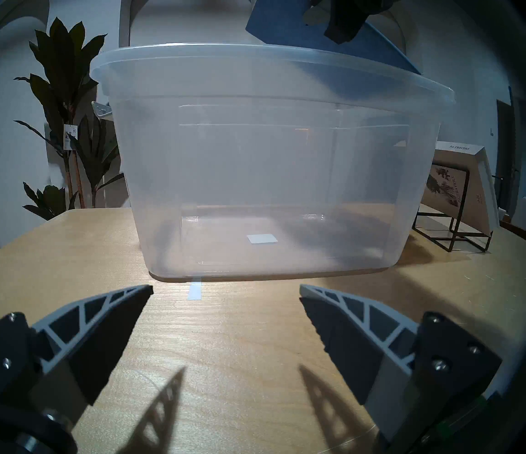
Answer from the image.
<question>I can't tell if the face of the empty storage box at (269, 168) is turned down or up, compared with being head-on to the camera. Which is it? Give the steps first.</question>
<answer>Normal (right, down, forward): (0.22, 0.44, -0.87)
Result: down</answer>
